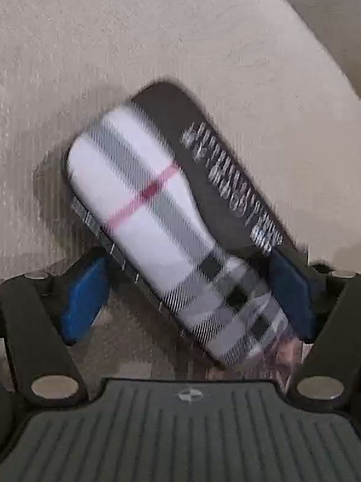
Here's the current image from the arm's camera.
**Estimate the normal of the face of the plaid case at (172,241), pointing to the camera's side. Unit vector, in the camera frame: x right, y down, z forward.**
x=0.42, y=0.04, z=-0.91

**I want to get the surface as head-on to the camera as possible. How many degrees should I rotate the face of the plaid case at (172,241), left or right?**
Turn it 24° left

